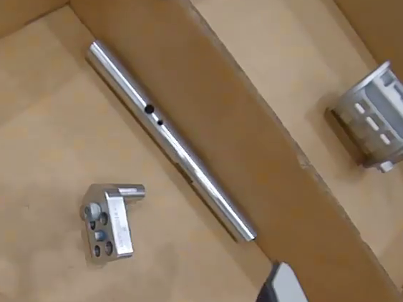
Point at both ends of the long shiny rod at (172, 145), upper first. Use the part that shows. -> (90, 44) and (250, 242)
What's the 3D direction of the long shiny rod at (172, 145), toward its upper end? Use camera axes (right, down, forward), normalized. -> [-0.63, -0.78, -0.06]
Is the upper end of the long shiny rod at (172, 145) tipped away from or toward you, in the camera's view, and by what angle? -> 0°.
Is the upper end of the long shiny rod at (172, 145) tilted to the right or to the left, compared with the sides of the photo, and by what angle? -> 39° left.
